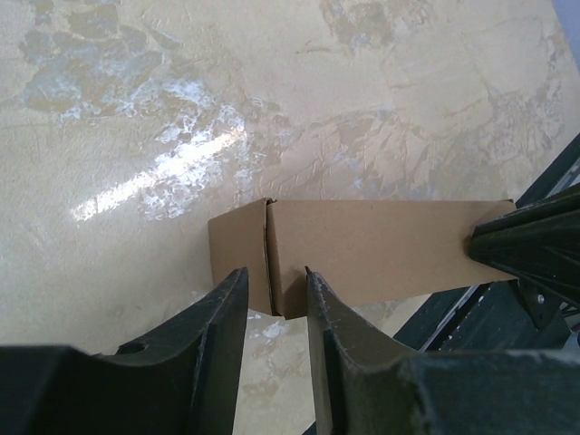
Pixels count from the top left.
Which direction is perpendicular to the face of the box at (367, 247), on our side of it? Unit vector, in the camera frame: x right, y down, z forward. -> (0.45, -0.16, -0.88)
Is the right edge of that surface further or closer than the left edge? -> Further.
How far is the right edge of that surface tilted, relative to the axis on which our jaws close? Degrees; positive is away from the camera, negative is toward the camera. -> 27
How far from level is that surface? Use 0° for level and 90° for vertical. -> 3°.
